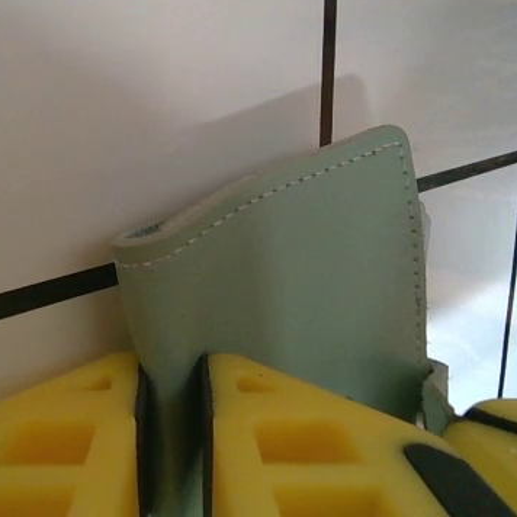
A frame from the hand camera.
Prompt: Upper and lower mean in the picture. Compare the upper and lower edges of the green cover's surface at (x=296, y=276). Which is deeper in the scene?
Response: Lower

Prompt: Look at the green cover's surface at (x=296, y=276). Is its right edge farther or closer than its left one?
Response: Farther

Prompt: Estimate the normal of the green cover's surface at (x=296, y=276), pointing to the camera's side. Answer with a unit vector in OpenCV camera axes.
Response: x=0.67, y=0.23, z=-0.70

